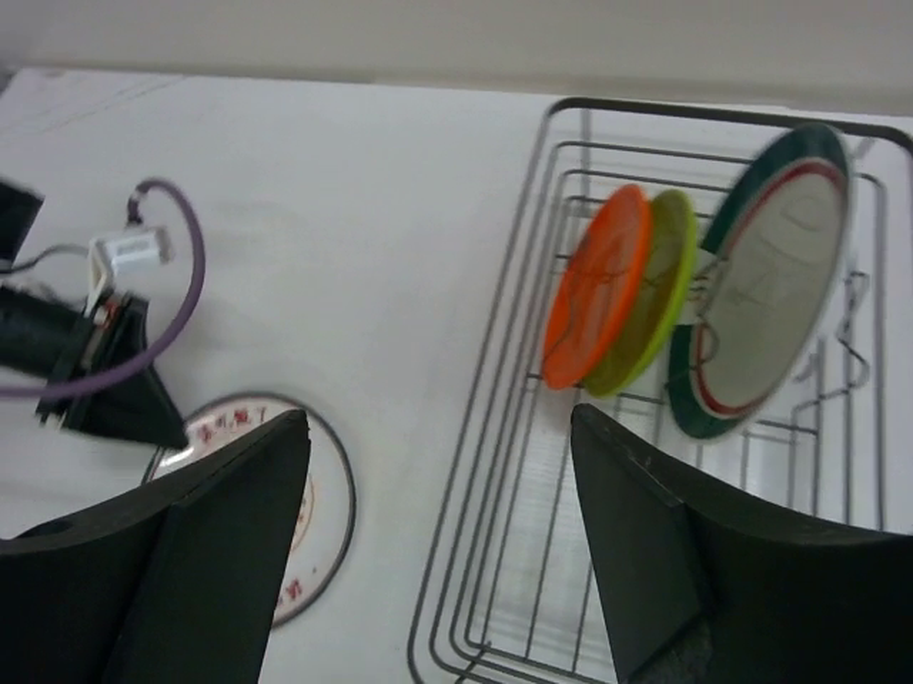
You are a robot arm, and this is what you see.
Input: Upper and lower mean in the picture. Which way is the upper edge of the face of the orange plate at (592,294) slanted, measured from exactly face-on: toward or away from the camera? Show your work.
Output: Normal (right, down, forward): (-0.95, -0.29, -0.11)
Result: Away
